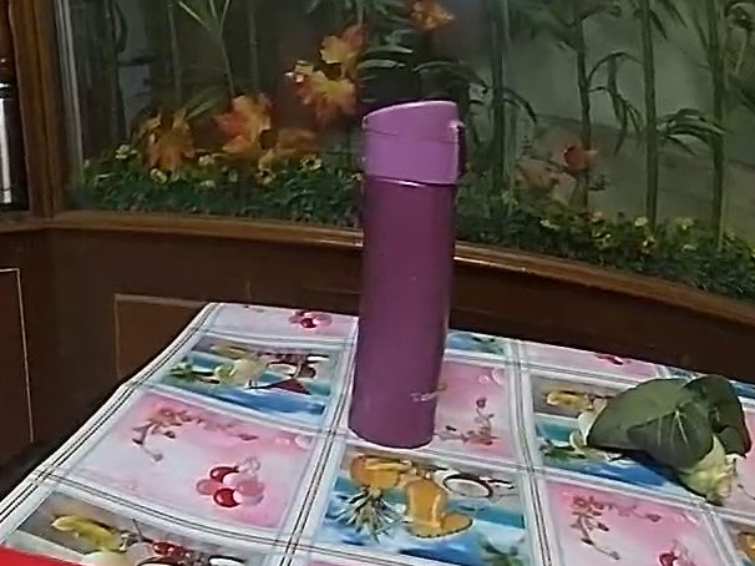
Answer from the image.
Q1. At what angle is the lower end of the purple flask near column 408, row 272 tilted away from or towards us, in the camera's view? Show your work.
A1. Ends: lower column 387, row 446; upper column 413, row 98
Axis, upper to lower (right, down, forward): x=-0.10, y=0.97, z=0.21
Result: Away from us by 12°.

